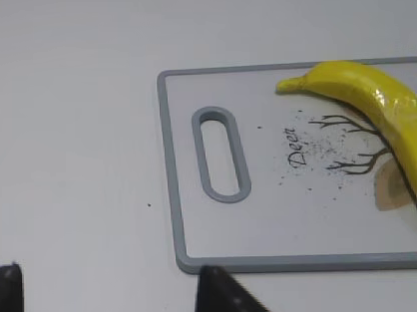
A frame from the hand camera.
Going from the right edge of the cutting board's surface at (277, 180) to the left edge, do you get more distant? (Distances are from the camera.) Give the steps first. Normal (right, down, forward): [0.09, -0.65, -0.75]
Result: No.
